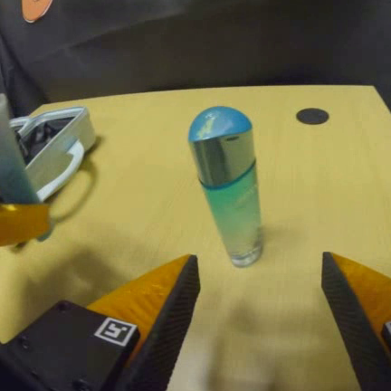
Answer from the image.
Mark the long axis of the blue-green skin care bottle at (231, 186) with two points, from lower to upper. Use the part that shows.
(250, 265) and (215, 106)

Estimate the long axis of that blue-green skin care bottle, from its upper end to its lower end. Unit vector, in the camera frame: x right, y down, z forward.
[0.21, 0.70, 0.68]

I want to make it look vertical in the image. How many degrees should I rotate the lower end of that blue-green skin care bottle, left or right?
turn it 13 degrees left

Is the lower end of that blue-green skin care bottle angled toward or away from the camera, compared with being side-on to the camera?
away

